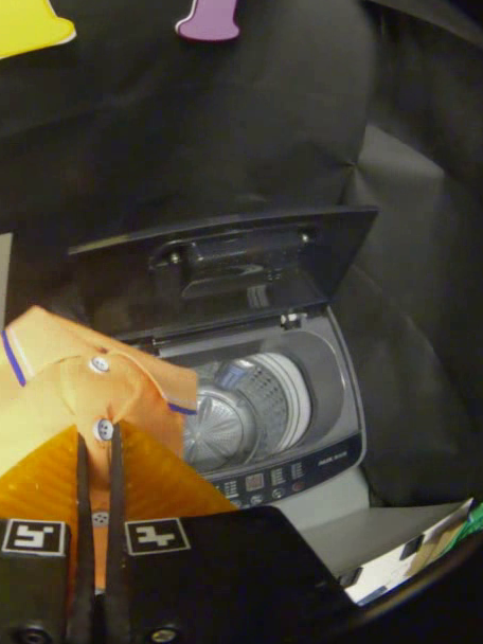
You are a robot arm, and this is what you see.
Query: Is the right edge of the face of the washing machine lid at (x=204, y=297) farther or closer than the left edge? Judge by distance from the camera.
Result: farther
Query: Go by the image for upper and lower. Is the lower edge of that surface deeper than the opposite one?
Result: yep
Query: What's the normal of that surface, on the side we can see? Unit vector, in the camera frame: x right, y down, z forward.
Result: x=0.33, y=0.83, z=-0.45
